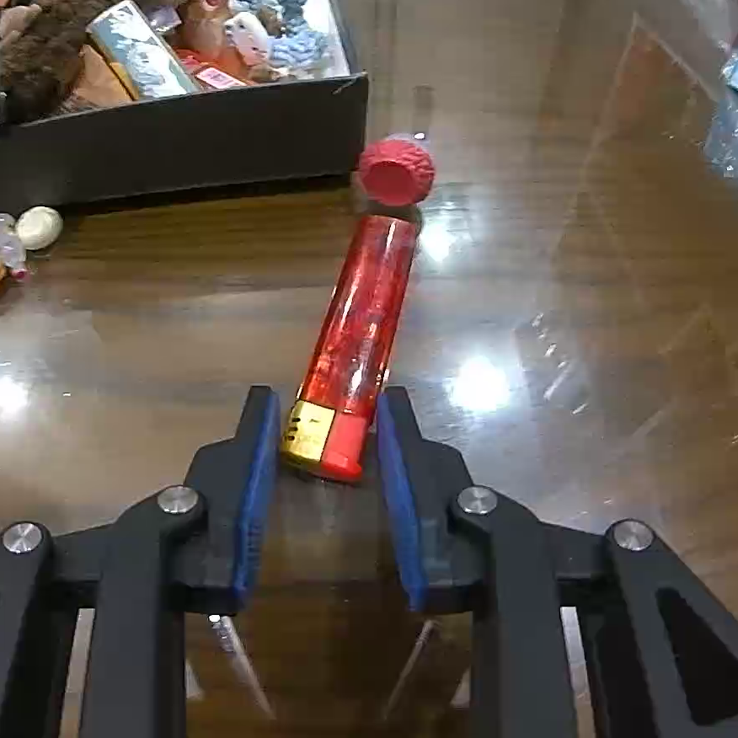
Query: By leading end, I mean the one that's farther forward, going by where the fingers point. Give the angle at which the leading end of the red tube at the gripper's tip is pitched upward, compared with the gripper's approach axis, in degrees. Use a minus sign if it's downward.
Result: 45
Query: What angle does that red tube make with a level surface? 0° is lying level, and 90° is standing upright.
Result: 7°
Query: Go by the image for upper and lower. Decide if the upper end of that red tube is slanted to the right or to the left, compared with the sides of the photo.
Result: to the right
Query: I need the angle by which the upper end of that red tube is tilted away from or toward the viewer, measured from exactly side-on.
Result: 23° away from the viewer
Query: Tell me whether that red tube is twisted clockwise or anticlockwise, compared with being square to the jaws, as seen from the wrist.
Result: clockwise
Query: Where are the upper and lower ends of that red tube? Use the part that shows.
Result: [394, 217] and [313, 473]
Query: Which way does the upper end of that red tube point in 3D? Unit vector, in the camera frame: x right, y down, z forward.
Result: [0.27, -0.90, 0.33]
